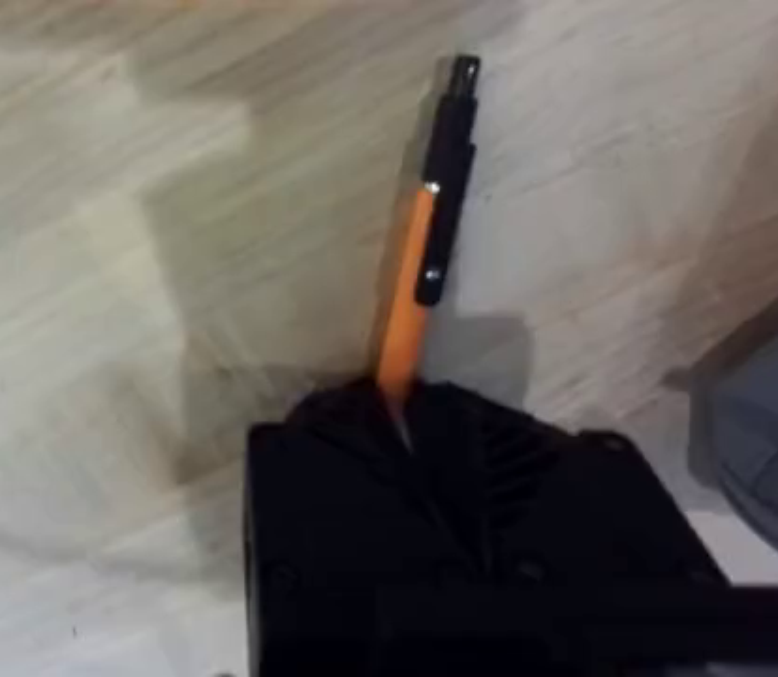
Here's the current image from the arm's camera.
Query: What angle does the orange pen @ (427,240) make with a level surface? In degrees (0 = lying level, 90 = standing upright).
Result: 0 deg
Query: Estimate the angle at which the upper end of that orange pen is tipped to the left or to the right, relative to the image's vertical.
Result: right by 14 deg
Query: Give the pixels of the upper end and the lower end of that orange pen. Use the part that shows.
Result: (472,56) and (387,406)
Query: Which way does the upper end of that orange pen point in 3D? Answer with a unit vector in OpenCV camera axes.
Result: [0.22, -0.94, -0.27]
